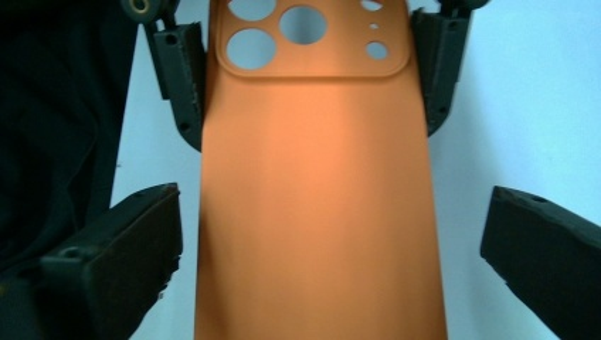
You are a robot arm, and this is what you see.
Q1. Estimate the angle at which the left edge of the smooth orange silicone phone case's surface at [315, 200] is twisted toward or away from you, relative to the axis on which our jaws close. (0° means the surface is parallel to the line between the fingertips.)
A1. Toward by 2 degrees

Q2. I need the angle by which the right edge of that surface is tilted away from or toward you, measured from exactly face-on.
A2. Away by 5 degrees

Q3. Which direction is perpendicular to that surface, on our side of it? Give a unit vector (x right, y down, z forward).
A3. [0.04, -0.23, -0.97]

